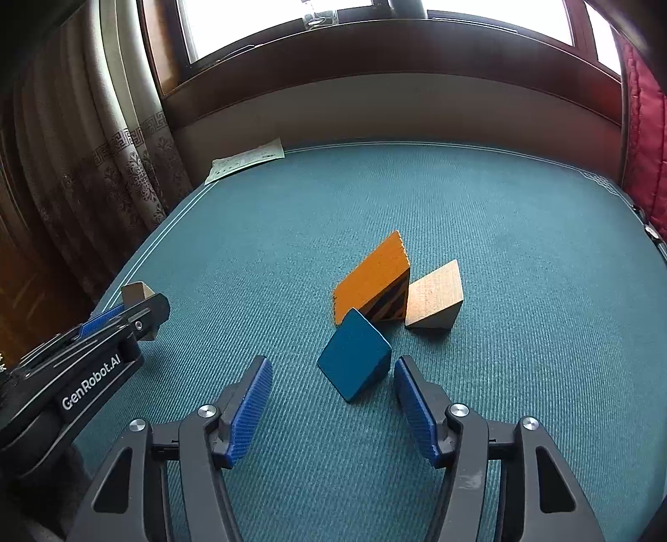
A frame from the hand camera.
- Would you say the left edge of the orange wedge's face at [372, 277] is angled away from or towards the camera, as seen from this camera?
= away from the camera
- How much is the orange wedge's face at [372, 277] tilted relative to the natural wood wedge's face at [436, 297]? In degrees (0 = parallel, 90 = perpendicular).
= 10°
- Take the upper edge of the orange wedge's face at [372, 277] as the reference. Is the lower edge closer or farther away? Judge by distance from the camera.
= closer
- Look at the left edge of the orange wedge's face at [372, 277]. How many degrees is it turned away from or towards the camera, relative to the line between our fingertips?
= away from the camera by 55°
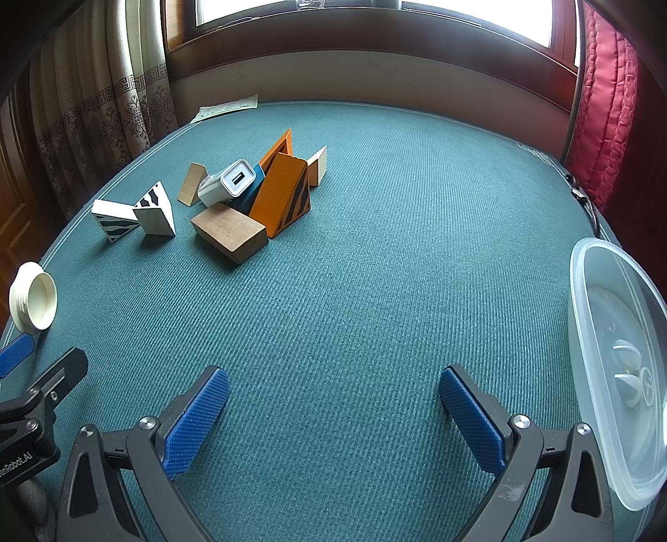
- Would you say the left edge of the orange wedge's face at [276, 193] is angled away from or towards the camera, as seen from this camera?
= away from the camera
